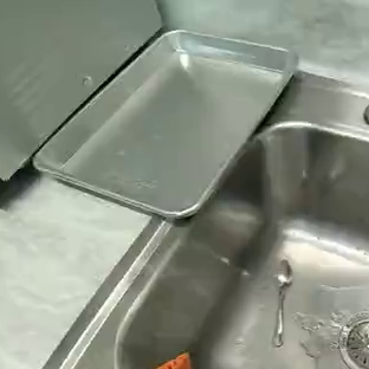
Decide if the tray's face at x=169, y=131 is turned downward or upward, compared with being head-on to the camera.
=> Upward
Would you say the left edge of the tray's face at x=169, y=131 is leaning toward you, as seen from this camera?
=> Nope
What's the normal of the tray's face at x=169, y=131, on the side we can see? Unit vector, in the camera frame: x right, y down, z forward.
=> x=-0.32, y=-0.67, z=-0.67
